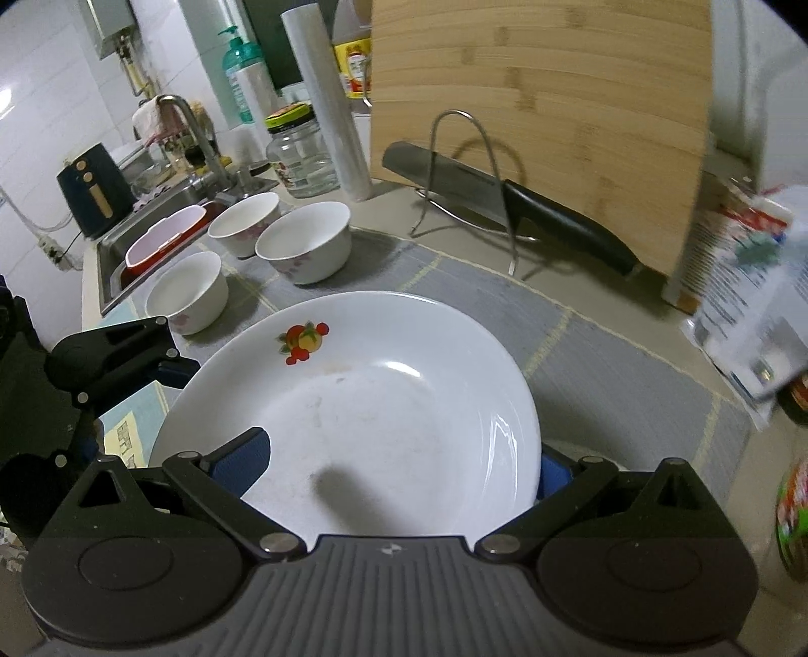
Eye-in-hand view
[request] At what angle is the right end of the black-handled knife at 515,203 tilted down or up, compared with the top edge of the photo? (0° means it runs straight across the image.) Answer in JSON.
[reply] {"direction": "down", "degrees": 23}
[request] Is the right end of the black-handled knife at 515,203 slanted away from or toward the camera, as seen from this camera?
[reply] Toward
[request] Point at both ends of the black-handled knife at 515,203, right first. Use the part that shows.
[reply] 640,264 and 382,157
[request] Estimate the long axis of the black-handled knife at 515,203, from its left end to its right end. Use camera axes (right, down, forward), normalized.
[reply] [0.62, 0.50, -0.60]
